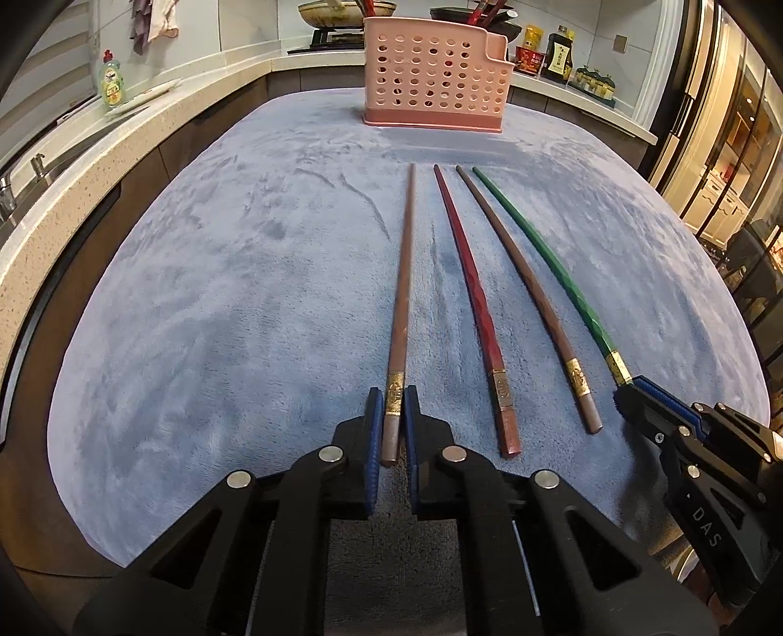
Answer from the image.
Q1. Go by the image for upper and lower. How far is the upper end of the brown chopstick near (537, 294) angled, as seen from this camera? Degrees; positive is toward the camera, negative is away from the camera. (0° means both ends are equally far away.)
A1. -38

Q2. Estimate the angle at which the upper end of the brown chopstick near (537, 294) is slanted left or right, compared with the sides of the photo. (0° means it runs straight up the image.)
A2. Left by 28°

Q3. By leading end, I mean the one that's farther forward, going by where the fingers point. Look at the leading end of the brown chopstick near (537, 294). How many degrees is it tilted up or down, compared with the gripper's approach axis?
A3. Up by 39°

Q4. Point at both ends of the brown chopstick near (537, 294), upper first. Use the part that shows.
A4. (456, 166) and (597, 432)

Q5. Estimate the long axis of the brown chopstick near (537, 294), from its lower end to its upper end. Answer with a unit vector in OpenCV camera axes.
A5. x=-0.16, y=-0.81, z=0.57

